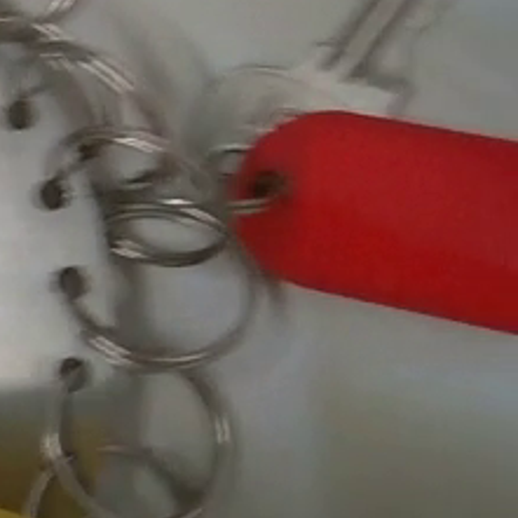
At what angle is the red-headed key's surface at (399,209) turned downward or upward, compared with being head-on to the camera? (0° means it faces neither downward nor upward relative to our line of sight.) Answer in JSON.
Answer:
{"direction": "up", "degrees": 14}
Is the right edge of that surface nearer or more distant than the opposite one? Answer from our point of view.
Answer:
More distant
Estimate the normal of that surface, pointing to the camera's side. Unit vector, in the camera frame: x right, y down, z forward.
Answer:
[0.16, -0.18, -0.97]
